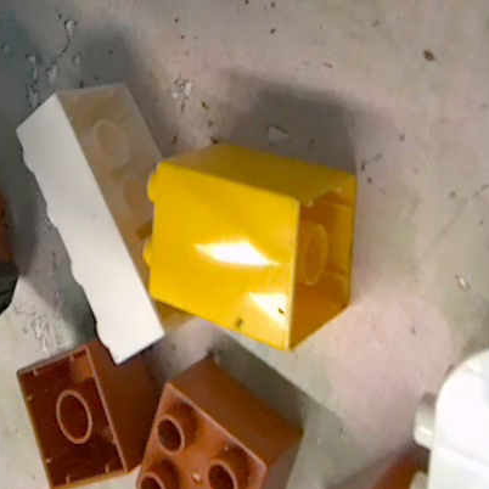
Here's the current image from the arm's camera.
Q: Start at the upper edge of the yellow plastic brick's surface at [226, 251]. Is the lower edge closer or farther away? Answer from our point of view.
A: farther away
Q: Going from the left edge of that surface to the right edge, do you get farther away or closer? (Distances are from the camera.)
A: closer
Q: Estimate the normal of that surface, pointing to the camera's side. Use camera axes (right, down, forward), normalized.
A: x=-0.51, y=0.24, z=-0.82
